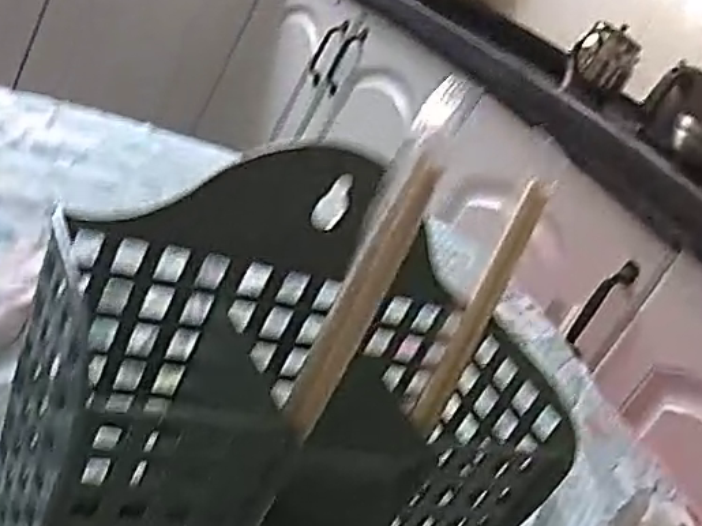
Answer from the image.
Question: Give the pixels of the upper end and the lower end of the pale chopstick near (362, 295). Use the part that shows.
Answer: (434, 156) and (292, 434)

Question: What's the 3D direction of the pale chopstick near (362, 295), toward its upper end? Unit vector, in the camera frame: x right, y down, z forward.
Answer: x=0.37, y=-0.76, z=-0.53

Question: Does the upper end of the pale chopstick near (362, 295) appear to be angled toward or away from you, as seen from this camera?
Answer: Toward me

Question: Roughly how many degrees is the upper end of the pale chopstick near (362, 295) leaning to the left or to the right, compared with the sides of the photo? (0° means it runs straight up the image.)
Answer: 27° to the right

